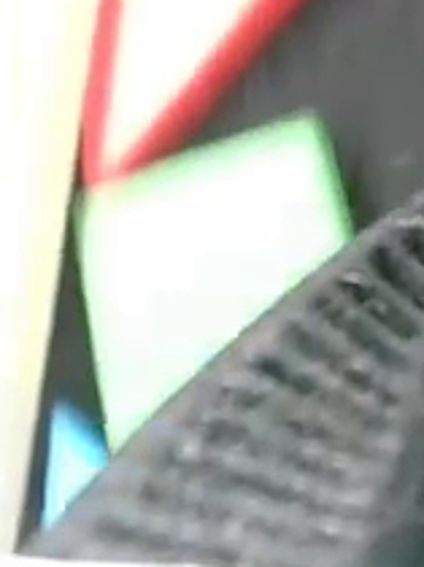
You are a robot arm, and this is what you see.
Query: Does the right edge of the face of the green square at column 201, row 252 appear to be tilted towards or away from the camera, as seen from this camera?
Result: towards the camera
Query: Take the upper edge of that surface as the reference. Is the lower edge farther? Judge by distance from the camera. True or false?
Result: false
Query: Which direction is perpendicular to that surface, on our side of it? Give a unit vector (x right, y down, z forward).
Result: [-0.33, -0.22, -0.92]
